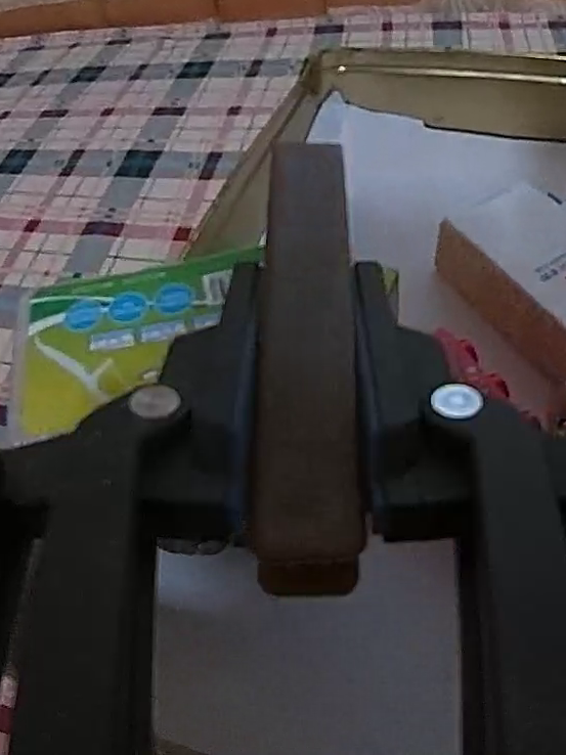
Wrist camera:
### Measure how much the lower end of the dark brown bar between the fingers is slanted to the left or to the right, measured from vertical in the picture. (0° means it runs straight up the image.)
0 degrees

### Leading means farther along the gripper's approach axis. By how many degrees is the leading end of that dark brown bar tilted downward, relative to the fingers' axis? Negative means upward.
-21

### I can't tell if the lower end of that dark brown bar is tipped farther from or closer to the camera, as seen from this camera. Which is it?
closer to the camera

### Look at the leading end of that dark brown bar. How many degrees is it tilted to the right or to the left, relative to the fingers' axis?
0 degrees

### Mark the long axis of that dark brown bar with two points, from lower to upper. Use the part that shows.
(309, 595) and (307, 143)

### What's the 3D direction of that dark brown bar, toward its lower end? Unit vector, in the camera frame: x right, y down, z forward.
x=-0.02, y=0.86, z=-0.51

